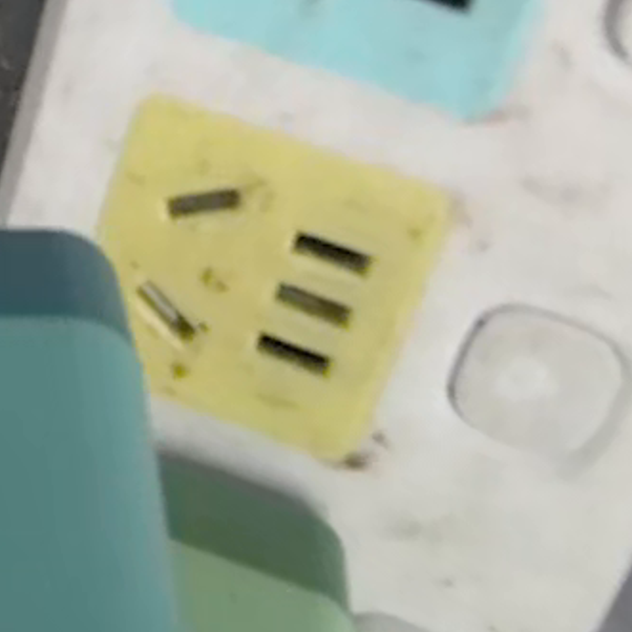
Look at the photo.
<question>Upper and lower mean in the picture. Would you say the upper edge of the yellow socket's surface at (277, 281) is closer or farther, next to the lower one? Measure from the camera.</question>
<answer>Closer.</answer>
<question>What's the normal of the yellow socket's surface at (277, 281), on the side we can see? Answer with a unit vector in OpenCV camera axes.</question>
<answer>[0.00, 0.54, -0.84]</answer>
